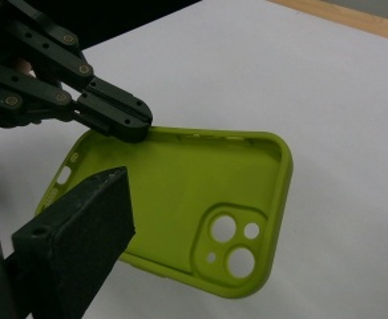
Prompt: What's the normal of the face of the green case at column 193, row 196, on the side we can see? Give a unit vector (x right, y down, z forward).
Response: (-0.49, -0.44, -0.75)

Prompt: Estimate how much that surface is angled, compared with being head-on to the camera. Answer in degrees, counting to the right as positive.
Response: -32

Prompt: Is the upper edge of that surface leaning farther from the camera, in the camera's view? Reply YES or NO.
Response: YES

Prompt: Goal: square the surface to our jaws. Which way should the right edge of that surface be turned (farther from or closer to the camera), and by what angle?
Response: turn it farther from the camera by 23 degrees

